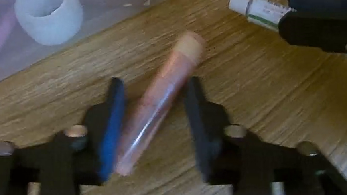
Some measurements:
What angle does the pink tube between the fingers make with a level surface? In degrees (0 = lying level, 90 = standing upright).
2 deg.
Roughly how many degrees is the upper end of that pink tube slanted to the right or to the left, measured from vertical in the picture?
30 deg to the right.
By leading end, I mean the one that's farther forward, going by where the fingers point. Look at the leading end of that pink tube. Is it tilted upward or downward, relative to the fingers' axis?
Upward.
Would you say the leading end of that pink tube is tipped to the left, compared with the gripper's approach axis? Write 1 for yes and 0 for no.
0
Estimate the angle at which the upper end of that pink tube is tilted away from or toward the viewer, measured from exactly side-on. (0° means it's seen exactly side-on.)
14 deg away from the viewer.
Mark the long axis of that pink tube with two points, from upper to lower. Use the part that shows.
(195, 33) and (114, 172)
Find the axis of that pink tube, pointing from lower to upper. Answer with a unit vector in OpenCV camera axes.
(0.46, -0.85, 0.27)
